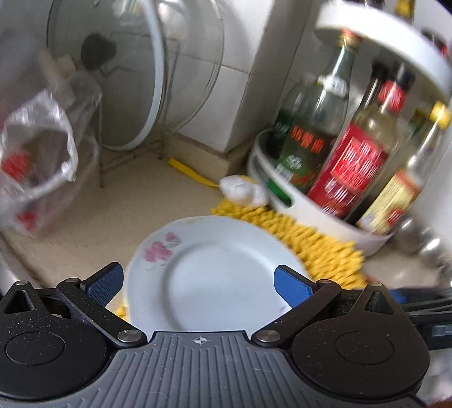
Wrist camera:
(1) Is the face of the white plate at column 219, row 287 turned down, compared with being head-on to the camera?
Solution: Nope.
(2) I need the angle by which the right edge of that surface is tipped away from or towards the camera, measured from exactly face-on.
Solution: 20° away.
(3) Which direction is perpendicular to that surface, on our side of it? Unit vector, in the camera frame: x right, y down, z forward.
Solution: [0.31, -0.72, -0.62]
